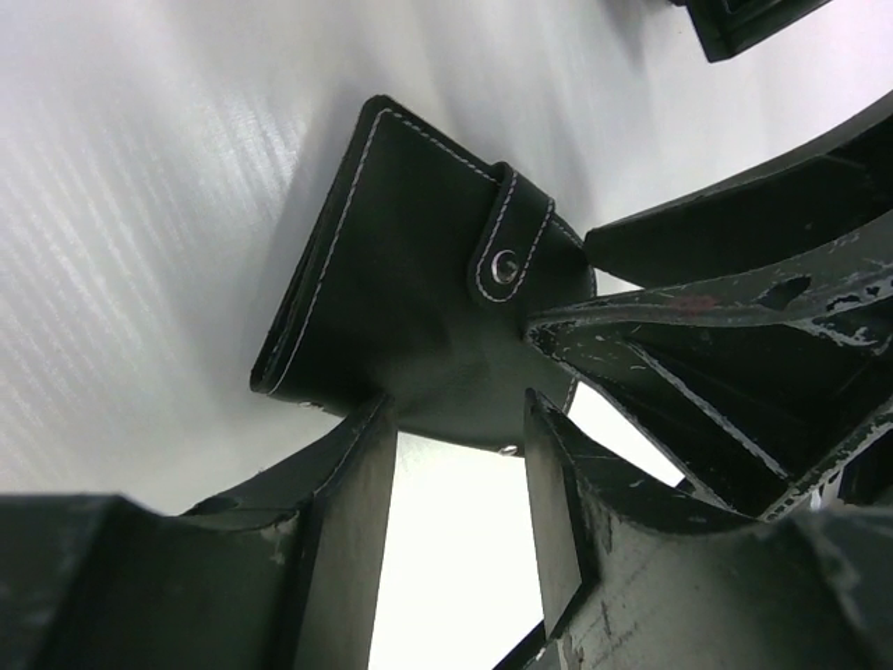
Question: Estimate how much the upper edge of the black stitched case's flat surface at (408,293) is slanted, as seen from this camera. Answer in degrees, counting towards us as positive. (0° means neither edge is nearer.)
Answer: 13

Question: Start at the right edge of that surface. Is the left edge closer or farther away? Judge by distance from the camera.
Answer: Closer

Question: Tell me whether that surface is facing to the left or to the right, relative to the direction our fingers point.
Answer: To the right

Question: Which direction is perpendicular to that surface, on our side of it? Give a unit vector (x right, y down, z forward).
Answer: x=0.54, y=0.26, z=-0.80

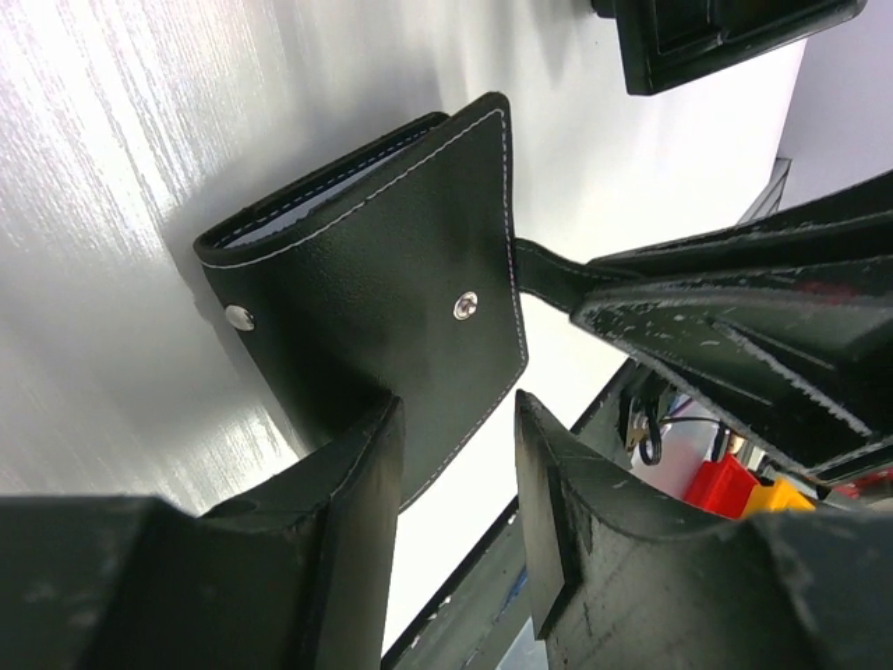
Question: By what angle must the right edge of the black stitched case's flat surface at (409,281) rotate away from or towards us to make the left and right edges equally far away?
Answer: Turn it 43° towards us

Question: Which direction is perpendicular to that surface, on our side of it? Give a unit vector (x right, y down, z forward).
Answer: x=0.68, y=0.41, z=-0.61

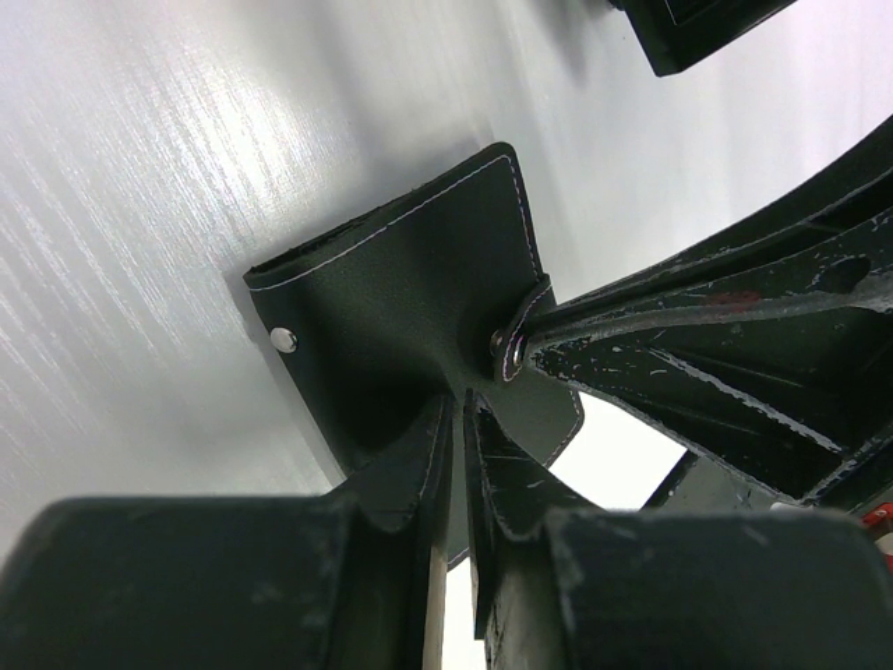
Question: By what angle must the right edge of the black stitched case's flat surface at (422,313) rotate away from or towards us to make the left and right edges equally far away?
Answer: Turn it 37° towards us

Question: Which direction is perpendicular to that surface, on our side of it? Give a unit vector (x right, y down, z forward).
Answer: x=0.63, y=0.21, z=-0.75

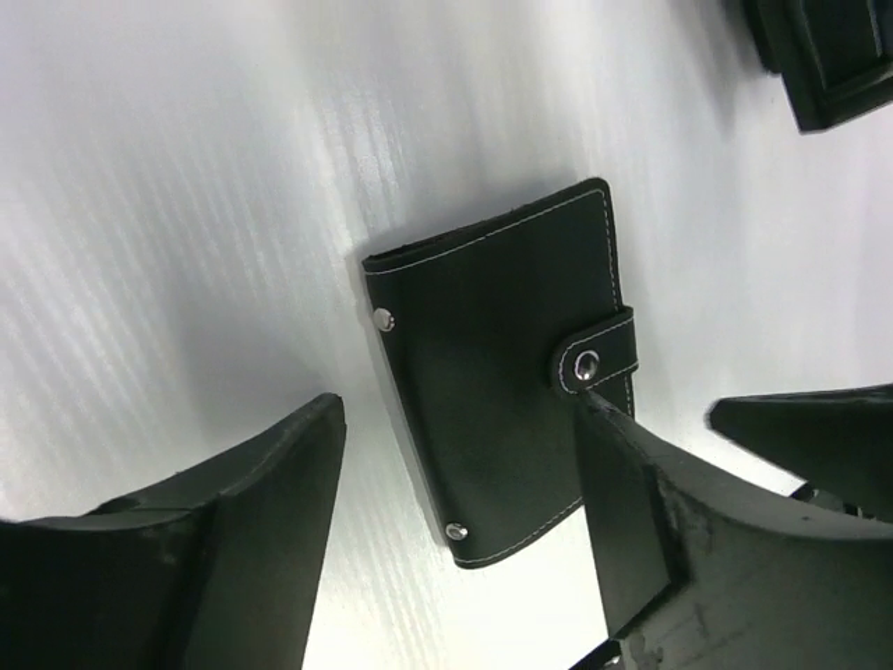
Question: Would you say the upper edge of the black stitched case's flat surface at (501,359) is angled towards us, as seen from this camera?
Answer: Yes

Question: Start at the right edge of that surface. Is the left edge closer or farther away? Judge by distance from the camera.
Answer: Closer

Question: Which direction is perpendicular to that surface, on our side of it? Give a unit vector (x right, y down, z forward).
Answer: x=0.44, y=0.21, z=-0.87

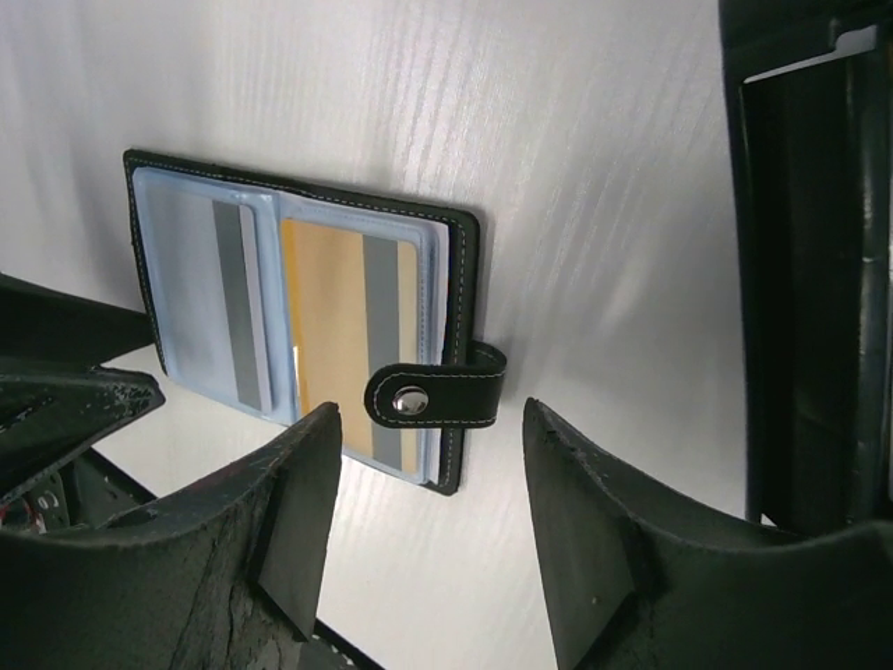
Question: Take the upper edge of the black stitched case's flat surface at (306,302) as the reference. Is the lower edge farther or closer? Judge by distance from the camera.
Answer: Farther

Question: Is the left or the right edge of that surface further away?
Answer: The left edge

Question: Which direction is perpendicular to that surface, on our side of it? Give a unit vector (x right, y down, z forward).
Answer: x=-0.48, y=0.35, z=-0.81

